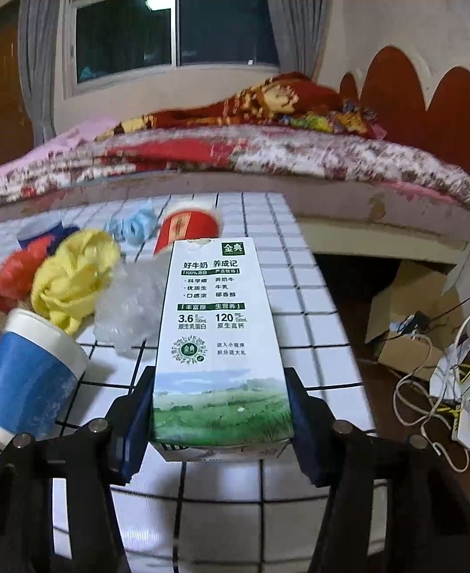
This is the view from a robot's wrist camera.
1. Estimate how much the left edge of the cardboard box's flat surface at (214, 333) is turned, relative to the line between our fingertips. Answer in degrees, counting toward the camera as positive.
-1
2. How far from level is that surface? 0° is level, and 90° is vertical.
6 deg.
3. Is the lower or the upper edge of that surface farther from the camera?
Upper.
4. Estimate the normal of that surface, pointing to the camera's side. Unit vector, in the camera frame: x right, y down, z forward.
x=0.02, y=-0.72, z=-0.69
